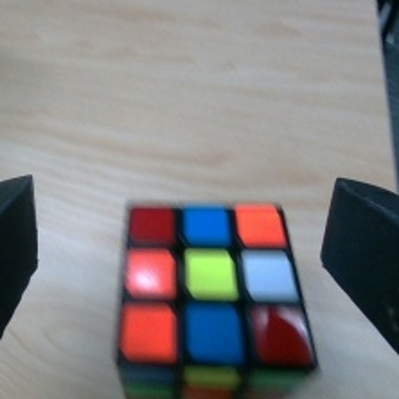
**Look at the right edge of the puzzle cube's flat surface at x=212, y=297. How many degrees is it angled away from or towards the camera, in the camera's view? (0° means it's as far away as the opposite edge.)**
away from the camera by 8°

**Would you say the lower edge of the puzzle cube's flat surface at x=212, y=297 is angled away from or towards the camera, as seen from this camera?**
towards the camera

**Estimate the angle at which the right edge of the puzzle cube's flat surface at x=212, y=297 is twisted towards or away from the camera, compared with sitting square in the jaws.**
towards the camera by 2°

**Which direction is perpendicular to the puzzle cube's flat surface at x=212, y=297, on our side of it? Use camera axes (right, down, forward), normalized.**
(0.09, -0.62, -0.78)

